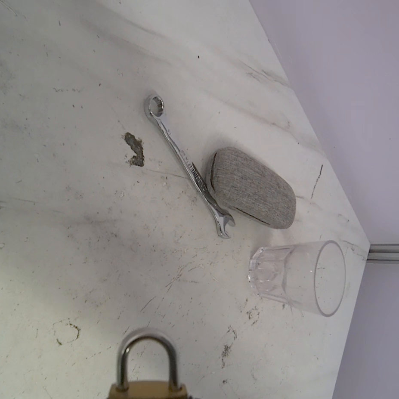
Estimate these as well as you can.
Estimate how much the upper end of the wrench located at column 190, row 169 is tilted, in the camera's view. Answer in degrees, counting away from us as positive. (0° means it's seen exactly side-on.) -22
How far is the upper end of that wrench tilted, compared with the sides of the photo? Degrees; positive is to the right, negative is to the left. -32
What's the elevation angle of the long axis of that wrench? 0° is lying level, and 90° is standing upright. 0 degrees
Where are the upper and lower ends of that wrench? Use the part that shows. column 145, row 98 and column 232, row 235
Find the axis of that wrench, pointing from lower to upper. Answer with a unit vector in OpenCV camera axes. x=-0.52, y=-0.74, z=-0.43
